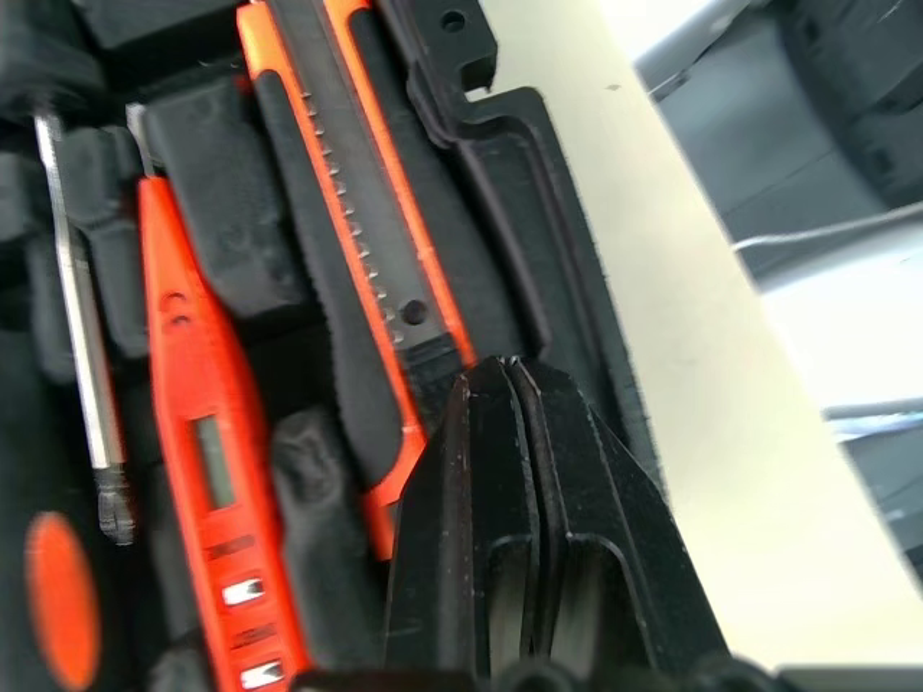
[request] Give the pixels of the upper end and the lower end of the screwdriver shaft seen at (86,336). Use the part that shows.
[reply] (42,110) and (127,545)
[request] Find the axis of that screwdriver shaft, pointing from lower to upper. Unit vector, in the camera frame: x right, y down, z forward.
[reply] (-0.26, -0.96, 0.11)
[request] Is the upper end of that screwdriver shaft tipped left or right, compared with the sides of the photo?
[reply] Left.
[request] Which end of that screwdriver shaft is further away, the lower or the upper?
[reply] Upper.
